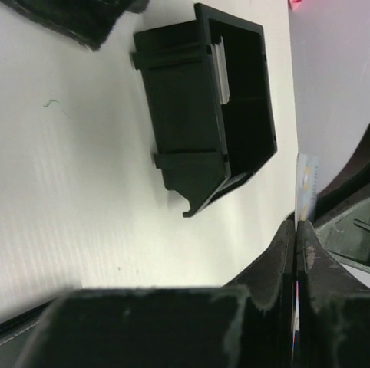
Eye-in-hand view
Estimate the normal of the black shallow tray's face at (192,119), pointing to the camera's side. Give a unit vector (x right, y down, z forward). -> [-0.67, 0.26, -0.70]
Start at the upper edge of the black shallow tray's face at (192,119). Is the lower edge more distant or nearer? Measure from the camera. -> more distant
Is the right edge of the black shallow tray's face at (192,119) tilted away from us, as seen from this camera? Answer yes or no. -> no
